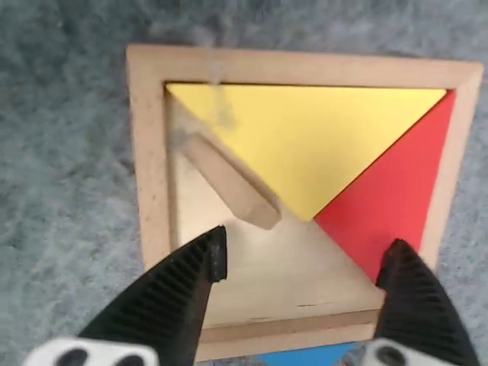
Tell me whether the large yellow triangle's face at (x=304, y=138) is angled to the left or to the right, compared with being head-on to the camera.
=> right
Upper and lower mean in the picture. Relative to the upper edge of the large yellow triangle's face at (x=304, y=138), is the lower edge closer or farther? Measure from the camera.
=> farther
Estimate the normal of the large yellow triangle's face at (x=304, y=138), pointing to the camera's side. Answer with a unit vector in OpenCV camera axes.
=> (0.17, 0.30, -0.94)
